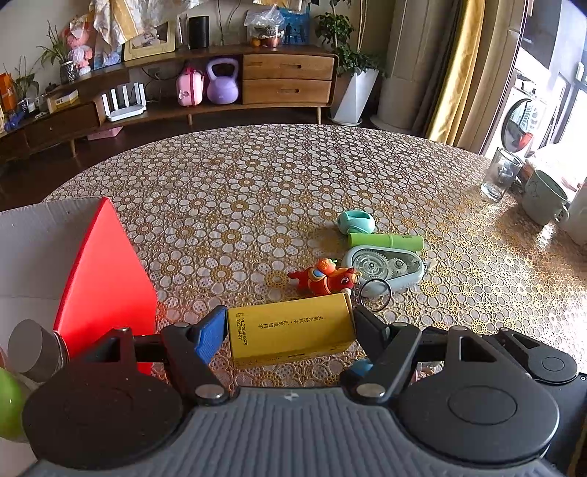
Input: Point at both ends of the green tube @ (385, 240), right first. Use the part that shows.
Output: (424, 243) and (347, 238)
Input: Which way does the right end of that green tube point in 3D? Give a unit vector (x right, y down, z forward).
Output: [1.00, 0.07, 0.03]
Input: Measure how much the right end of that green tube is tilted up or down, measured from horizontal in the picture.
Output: 4° down
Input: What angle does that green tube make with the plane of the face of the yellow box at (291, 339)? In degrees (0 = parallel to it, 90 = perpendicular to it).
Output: 1°
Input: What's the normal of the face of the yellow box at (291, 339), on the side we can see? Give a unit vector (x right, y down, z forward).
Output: [0.09, -0.55, -0.83]
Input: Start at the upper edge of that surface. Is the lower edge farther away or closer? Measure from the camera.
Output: Closer
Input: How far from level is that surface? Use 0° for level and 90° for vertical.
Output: 10°
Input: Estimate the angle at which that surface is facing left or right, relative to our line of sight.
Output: 5° right
